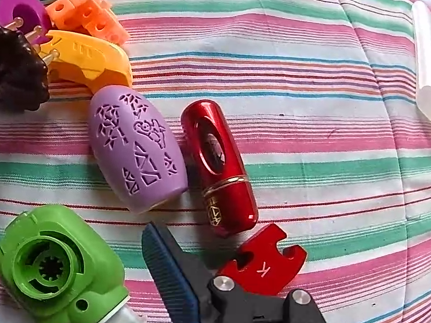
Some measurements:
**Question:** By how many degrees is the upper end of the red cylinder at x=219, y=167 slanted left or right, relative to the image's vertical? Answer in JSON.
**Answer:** {"direction": "left", "degrees": 16}

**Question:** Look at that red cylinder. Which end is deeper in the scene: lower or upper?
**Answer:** upper

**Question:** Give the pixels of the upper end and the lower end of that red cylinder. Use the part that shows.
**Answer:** x=197, y=101 and x=235, y=234

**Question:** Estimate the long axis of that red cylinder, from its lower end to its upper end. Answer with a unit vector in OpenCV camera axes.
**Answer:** [-0.28, -0.91, 0.29]

